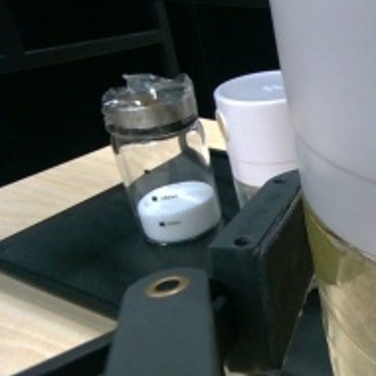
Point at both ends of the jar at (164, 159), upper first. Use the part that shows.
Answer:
(141, 74) and (186, 240)
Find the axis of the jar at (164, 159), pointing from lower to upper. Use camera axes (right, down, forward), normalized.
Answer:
(-0.21, -0.89, -0.41)
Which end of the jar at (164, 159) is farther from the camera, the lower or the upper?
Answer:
Lower
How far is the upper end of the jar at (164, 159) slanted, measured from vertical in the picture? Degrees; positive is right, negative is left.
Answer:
-15
